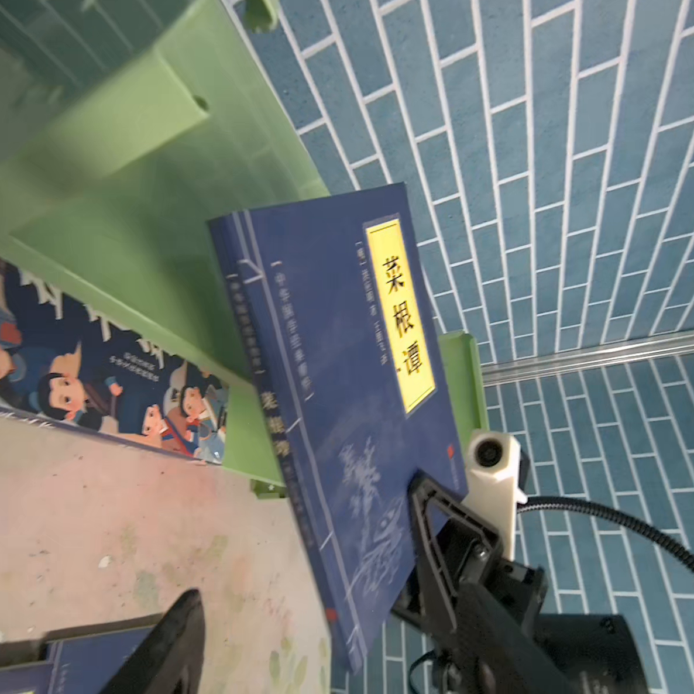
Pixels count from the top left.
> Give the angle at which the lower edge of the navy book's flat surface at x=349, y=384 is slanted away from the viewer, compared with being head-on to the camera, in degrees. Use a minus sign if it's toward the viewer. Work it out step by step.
Normal (right, down, forward): (0.80, -0.08, -0.60)
Result: -2
